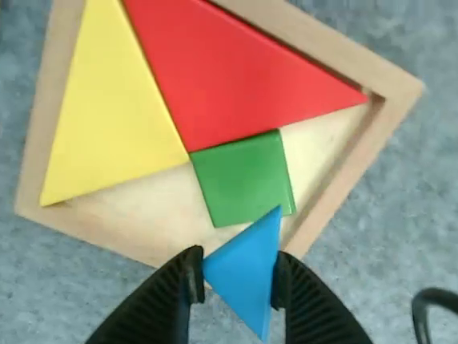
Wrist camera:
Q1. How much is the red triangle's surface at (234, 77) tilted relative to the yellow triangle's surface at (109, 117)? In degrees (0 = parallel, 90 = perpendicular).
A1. 1°

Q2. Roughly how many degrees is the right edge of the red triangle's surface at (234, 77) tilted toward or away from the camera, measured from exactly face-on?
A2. toward by 5°

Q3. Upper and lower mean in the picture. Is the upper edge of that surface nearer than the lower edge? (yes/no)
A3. yes

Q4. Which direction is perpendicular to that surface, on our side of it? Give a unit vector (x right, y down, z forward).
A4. [-0.10, 0.41, -0.91]

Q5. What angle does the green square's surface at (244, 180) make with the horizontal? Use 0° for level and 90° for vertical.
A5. 0°

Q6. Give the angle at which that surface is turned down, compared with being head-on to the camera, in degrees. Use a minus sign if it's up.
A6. 27

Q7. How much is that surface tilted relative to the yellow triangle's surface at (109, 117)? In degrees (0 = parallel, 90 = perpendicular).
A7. 2°

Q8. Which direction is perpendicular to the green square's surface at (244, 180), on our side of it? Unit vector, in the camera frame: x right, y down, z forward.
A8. [-0.11, 0.43, -0.90]

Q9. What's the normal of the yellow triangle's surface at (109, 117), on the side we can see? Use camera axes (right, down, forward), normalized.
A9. [-0.11, 0.41, -0.91]

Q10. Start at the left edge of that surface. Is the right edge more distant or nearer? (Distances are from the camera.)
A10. nearer

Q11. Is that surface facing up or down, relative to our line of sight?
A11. down

